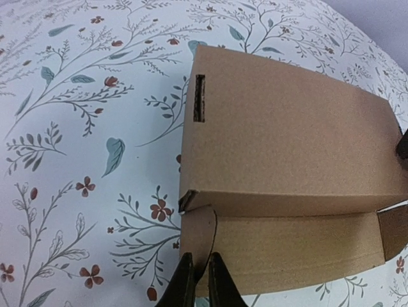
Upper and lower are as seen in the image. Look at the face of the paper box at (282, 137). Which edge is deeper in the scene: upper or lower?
Upper
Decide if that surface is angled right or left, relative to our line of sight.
Right
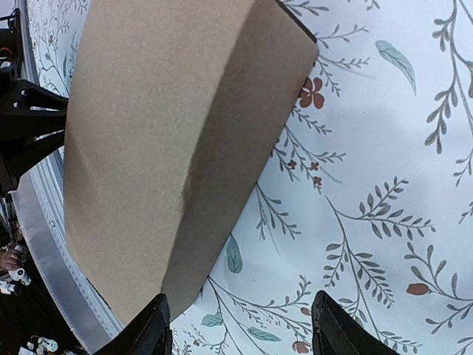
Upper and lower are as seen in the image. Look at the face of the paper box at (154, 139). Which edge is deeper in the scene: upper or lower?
Lower
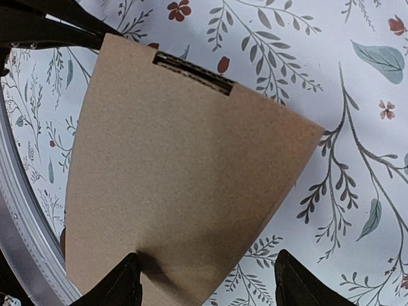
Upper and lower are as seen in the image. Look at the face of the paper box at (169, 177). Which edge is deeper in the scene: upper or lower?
Lower
